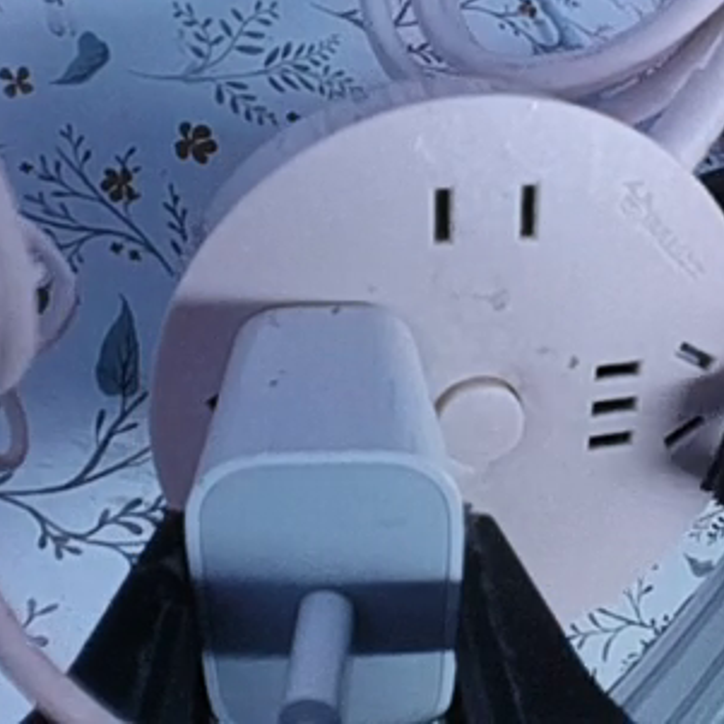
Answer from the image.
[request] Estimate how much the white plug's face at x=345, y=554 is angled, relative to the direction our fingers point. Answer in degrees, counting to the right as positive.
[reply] -1
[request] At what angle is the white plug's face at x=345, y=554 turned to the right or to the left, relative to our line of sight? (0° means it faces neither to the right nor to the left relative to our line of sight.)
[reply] 0°
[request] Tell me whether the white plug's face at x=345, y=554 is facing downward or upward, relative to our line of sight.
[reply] Down
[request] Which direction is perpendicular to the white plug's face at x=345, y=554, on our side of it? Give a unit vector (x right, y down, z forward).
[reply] (0.03, 0.38, -0.92)
